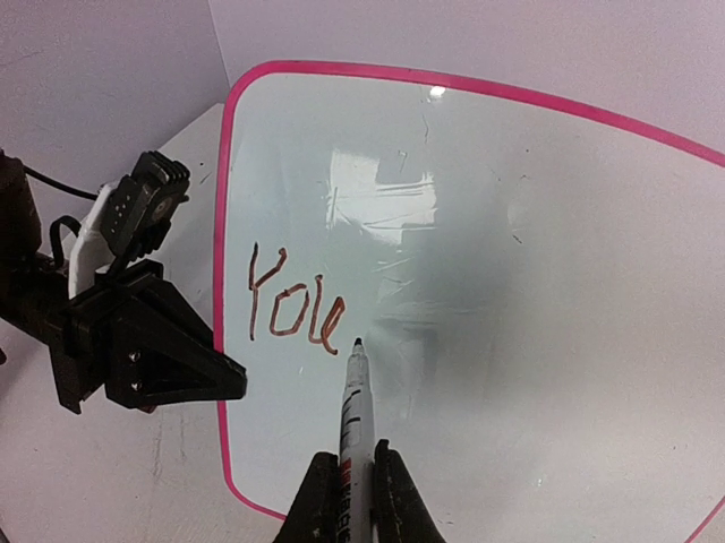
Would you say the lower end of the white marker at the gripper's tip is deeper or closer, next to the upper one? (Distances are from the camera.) closer
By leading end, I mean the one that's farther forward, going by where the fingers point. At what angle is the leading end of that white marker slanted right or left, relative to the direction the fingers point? 1 deg right
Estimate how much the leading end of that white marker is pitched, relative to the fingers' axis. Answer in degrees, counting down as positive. 15
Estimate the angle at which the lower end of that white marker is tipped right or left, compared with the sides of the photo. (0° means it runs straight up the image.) 1 deg left
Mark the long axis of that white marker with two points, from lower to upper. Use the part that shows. <356, 542> and <358, 338>
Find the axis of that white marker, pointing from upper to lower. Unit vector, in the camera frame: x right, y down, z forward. (0.01, 0.19, -0.98)
